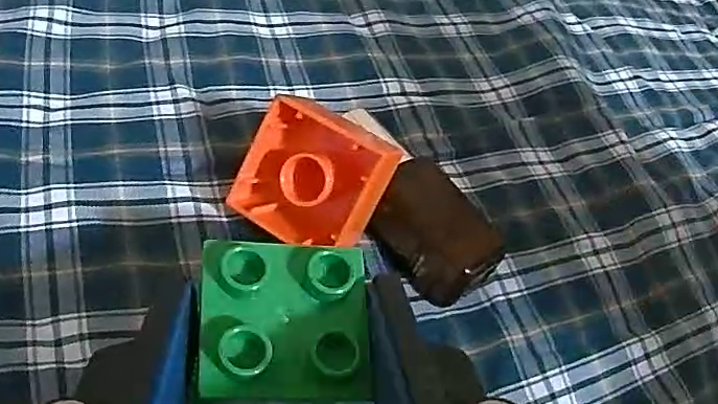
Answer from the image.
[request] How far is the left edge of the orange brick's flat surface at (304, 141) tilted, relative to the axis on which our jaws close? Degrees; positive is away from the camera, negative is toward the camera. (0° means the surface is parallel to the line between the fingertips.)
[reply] 26
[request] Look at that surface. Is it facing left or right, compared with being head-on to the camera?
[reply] Left.
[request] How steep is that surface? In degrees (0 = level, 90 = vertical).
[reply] 55 degrees.
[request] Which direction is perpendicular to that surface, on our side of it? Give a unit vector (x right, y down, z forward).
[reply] (-0.30, 0.10, -0.95)
